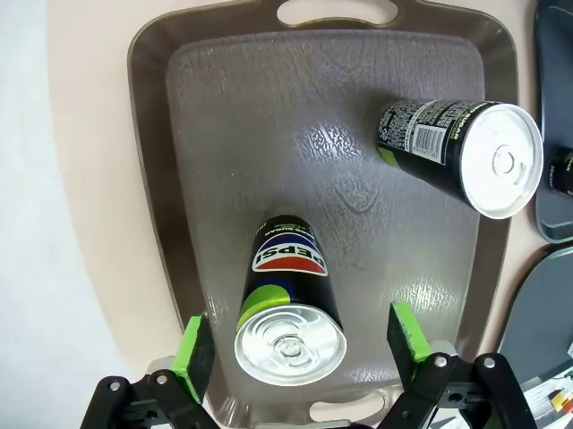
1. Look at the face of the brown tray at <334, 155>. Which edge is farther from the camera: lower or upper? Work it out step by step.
Normal (right, down, forward): x=0.06, y=0.33, z=-0.94
Result: The lower edge.
